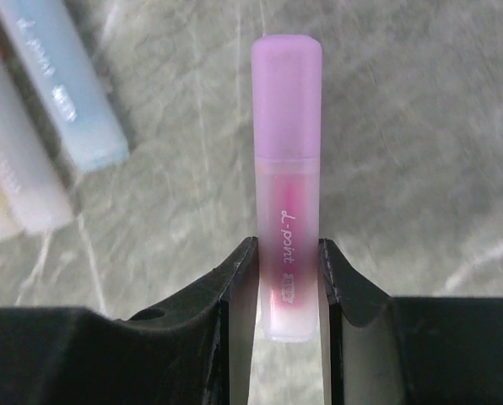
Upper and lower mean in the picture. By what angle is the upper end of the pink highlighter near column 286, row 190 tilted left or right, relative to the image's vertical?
Left by 1°
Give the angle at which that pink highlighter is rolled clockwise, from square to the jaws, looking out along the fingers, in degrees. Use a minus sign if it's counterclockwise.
0
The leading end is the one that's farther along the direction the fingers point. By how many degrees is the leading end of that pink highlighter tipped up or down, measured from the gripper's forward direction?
Up by 56°
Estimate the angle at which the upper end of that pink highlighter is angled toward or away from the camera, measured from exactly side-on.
Toward by 16°
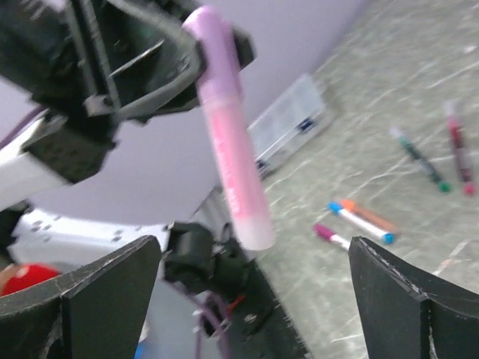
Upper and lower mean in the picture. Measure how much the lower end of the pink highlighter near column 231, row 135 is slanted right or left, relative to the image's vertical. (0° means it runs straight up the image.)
Right by 11°
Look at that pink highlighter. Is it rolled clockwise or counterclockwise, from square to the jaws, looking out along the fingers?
Counterclockwise
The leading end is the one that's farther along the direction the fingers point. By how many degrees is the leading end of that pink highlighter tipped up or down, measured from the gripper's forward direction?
Up by 51°
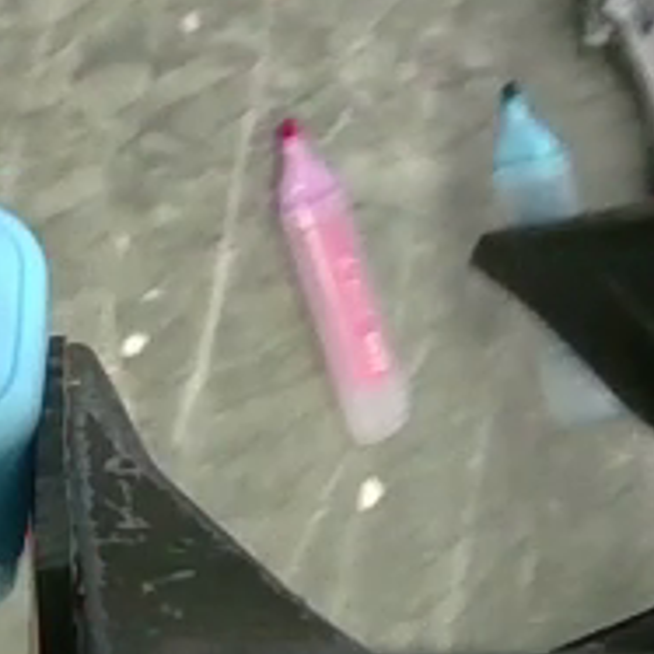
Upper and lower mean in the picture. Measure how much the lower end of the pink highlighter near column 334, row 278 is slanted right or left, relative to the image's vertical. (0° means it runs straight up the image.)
Right by 17°
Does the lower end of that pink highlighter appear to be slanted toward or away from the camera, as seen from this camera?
Away
